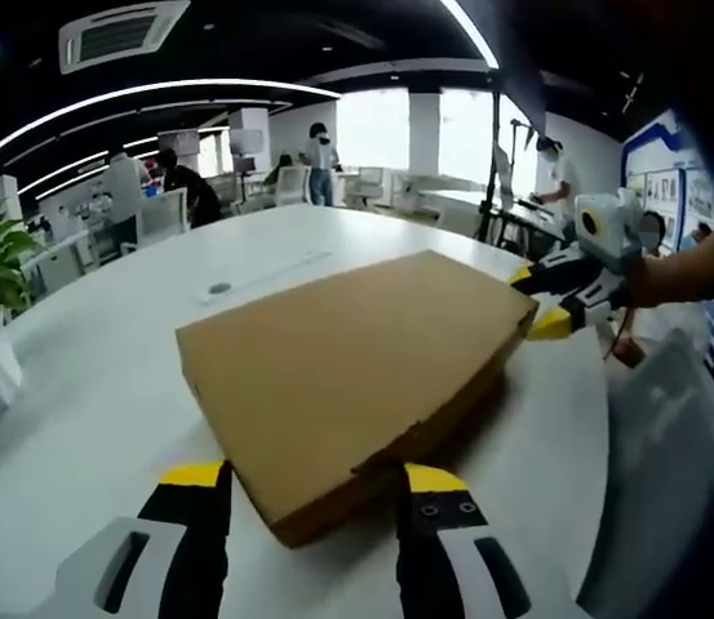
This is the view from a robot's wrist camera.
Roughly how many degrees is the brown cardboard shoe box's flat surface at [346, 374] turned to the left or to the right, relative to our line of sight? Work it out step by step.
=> Normal (right, down, forward): x=0.09, y=-0.85, z=-0.51
Result: To the right by 6 degrees.
